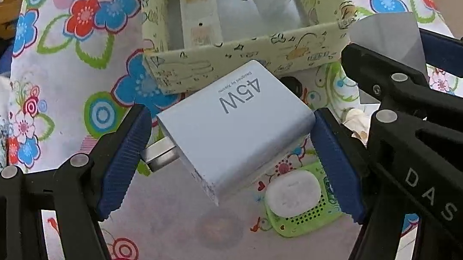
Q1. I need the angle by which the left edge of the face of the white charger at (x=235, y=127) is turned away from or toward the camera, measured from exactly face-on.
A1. toward the camera by 4 degrees

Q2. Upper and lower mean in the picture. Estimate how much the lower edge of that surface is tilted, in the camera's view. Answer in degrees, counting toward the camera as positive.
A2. 17

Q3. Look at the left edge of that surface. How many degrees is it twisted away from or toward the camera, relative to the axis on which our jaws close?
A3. toward the camera by 2 degrees

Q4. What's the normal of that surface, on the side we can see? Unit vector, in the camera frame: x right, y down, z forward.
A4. x=0.06, y=-0.28, z=-0.96

